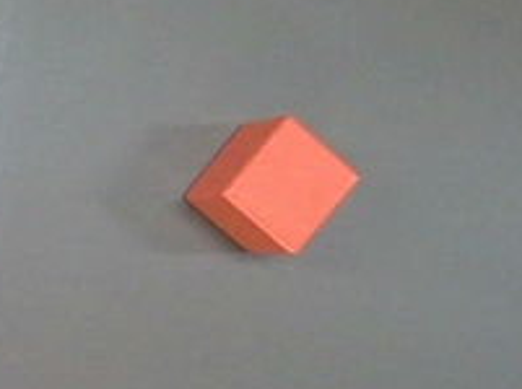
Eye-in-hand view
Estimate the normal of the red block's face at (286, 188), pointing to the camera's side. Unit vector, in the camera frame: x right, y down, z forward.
[0.40, -0.01, -0.91]
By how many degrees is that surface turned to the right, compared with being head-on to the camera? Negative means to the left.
25
